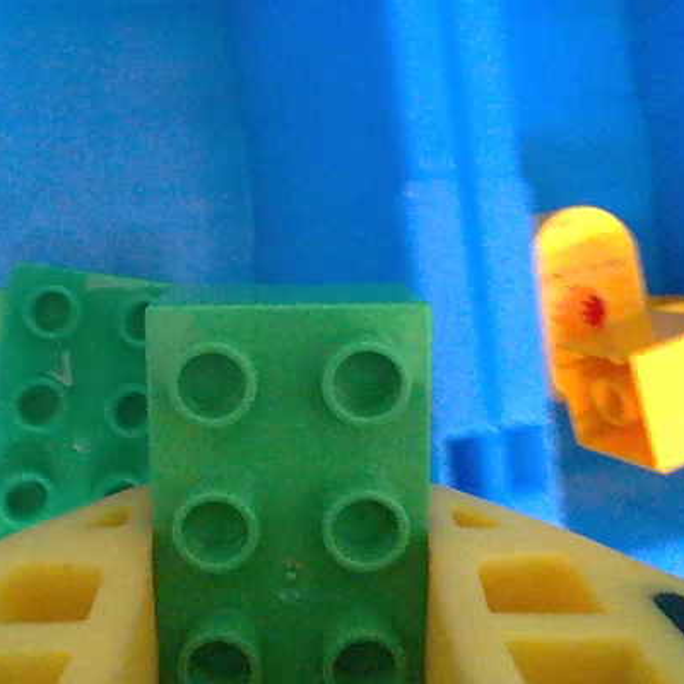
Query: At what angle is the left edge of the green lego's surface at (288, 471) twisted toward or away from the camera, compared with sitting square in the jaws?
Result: toward by 1°
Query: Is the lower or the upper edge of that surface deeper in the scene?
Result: lower
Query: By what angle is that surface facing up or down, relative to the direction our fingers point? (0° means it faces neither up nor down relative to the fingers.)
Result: up by 23°
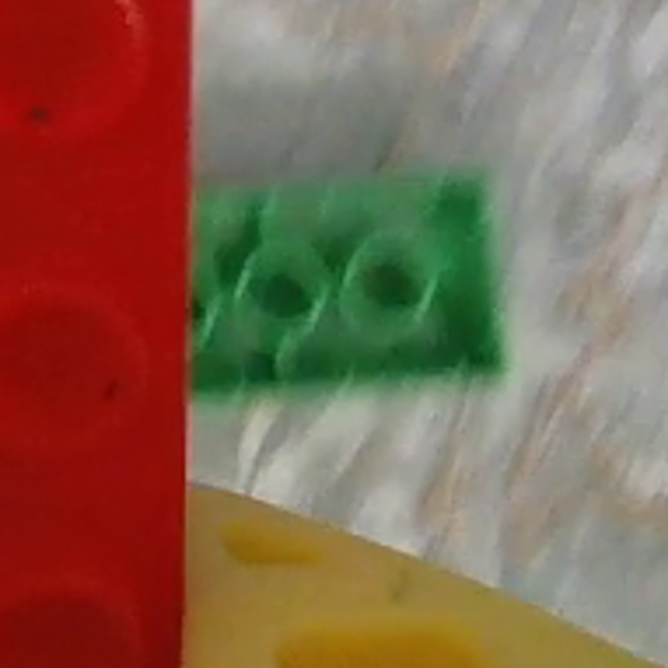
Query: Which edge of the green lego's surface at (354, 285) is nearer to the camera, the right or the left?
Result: left
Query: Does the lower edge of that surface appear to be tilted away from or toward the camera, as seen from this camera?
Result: away
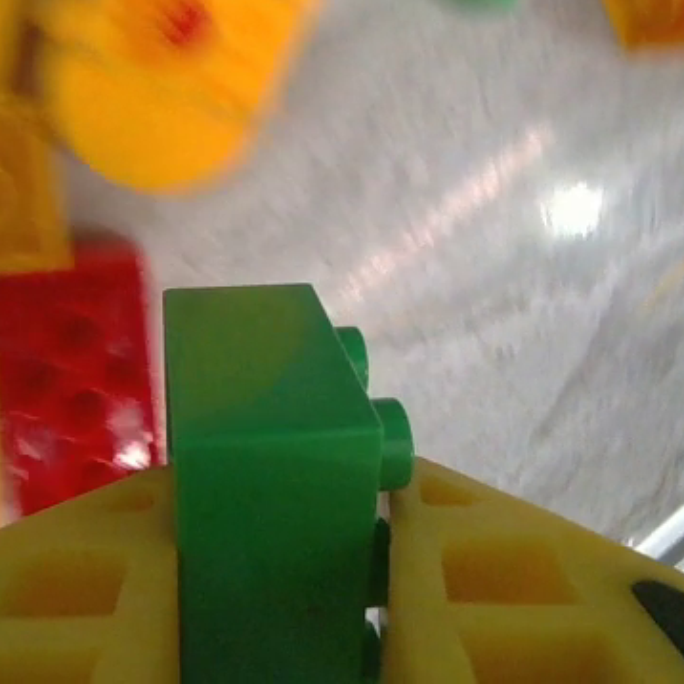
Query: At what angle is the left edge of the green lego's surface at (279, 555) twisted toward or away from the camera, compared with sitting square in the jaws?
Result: toward by 8°
